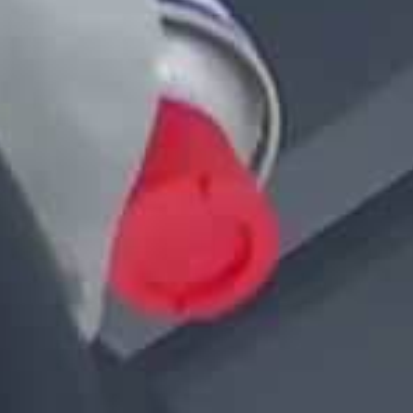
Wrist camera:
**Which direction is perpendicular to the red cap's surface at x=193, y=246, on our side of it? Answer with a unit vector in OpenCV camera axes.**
x=0.25, y=0.54, z=-0.80

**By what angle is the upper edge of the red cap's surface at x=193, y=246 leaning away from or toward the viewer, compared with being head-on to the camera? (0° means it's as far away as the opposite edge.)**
Toward by 35°.

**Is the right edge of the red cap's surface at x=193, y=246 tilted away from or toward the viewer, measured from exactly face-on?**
Away.

